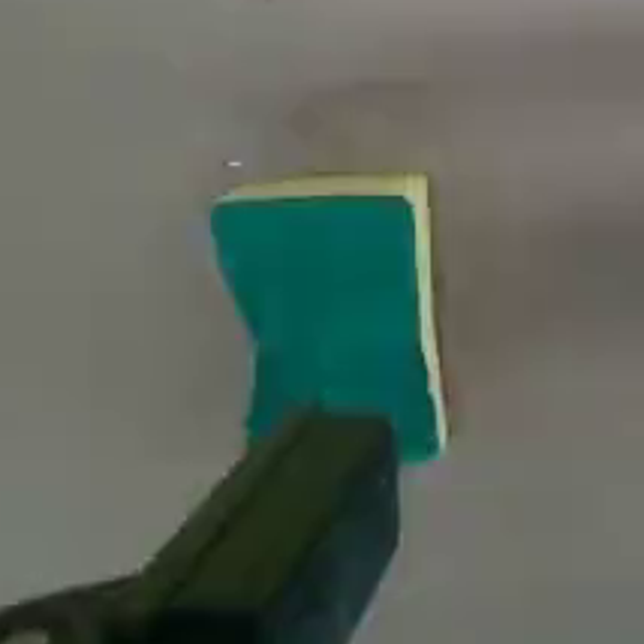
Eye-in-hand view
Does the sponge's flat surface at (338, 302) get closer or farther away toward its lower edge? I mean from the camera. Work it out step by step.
Normal (right, down, forward): x=-0.23, y=0.43, z=-0.87
Result: Farther away
